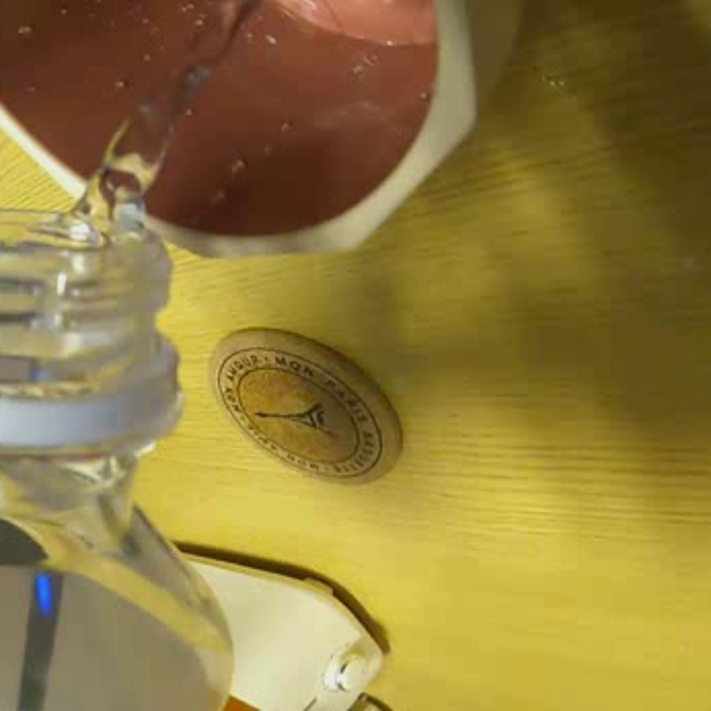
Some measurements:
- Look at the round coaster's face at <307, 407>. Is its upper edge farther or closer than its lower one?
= Closer.
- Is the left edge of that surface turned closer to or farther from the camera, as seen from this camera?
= Farther.
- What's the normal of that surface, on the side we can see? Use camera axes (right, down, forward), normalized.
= x=-0.50, y=0.60, z=-0.62
